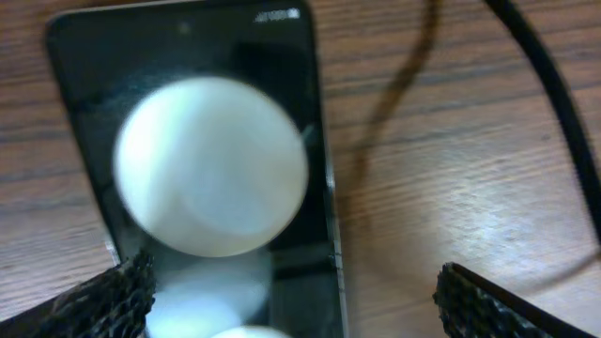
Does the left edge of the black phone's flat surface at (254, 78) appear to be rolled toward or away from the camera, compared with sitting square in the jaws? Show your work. Normal (right, down, forward): (0.14, 0.23, -0.96)
Line between the fingertips: (1.00, 0.01, 0.00)
Result: Toward the camera.
